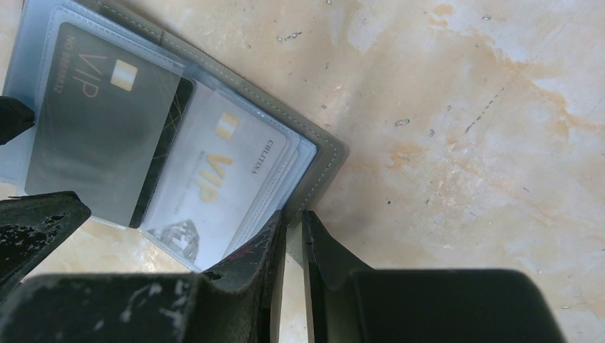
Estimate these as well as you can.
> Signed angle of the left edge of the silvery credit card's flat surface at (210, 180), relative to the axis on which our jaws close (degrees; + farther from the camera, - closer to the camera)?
12
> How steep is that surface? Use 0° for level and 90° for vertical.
2°
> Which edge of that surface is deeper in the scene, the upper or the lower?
Lower
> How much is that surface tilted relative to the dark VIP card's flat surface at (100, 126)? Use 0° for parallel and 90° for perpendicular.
24°
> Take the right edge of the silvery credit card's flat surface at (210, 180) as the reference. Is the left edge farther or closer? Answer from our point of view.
Farther
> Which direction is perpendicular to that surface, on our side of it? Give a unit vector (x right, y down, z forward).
(-0.21, 0.22, -0.95)
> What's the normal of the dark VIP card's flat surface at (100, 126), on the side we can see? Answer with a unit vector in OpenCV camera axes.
(0.16, 0.40, -0.90)
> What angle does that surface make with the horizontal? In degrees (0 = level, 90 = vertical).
25°
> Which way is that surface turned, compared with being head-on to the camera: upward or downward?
Down
